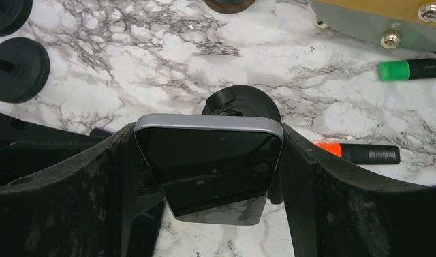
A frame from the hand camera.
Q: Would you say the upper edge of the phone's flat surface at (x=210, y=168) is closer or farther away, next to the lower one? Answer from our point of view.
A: closer
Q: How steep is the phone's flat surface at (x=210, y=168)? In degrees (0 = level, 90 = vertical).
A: 55 deg
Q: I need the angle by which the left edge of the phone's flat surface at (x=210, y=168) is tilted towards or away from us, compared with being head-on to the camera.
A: away by 3 deg
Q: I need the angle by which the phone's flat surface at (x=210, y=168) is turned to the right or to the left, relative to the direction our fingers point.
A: left by 1 deg
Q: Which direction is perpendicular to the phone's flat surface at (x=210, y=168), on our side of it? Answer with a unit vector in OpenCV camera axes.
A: (-0.01, 0.79, -0.61)
